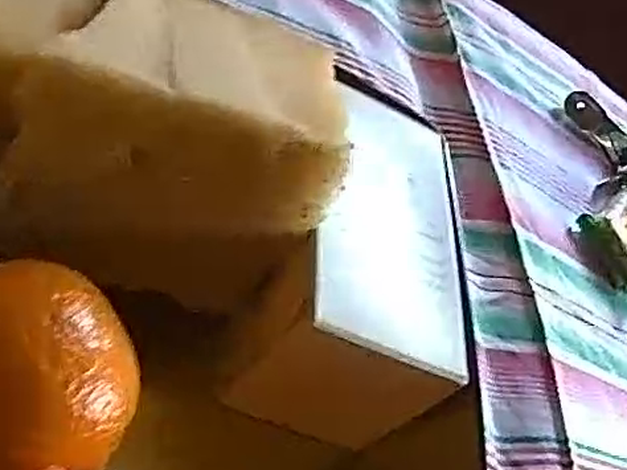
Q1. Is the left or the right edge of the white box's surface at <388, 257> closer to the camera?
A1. Left.

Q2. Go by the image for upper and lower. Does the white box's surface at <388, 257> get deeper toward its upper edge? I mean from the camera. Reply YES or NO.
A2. YES

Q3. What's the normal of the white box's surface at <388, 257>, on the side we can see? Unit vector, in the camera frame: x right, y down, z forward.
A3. (0.55, -0.53, -0.64)

